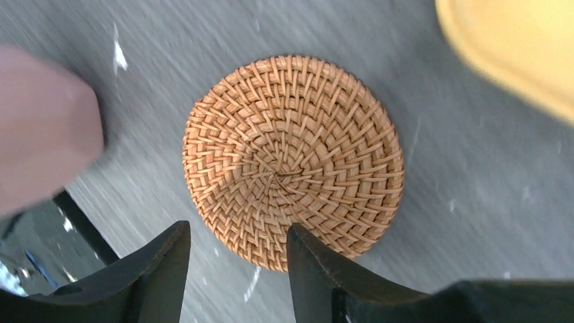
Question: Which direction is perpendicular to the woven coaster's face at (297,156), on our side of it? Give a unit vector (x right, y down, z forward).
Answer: [-0.28, 0.18, -0.94]

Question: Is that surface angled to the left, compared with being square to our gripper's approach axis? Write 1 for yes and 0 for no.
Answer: 1

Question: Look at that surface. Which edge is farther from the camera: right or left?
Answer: Left.

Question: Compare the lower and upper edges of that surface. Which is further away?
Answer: Lower.

